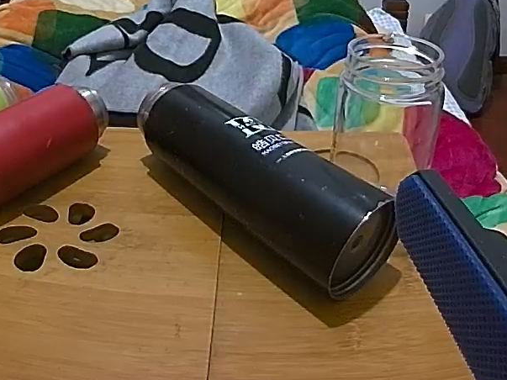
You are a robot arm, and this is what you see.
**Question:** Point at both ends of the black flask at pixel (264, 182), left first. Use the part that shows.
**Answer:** (145, 97) and (384, 263)

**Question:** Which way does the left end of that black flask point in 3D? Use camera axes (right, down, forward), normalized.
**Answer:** x=-0.64, y=-0.48, z=0.60

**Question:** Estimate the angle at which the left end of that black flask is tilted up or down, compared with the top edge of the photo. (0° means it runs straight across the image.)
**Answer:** 35 degrees up

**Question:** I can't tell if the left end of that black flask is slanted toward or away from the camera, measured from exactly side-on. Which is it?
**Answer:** away from the camera

